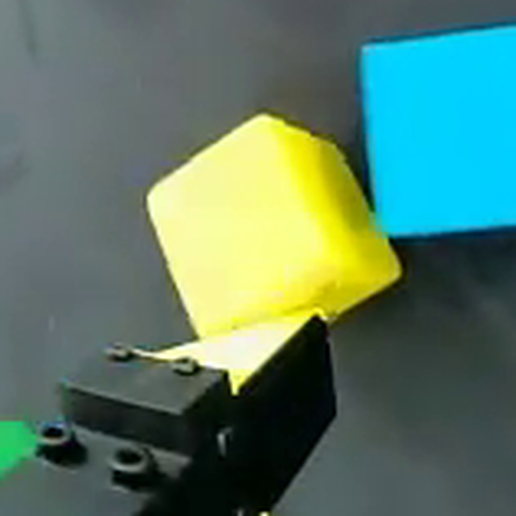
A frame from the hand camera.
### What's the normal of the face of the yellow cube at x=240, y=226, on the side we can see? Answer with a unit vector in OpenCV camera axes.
x=-0.47, y=0.04, z=-0.88

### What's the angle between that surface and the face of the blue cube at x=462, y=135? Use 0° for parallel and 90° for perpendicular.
3 degrees.

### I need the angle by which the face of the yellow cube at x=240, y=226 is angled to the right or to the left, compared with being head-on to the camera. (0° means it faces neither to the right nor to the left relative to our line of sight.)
Left by 29 degrees.

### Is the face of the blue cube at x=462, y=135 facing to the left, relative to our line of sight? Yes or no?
Yes.

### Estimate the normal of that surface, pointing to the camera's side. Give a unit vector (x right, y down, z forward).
x=-0.46, y=0.08, z=-0.89

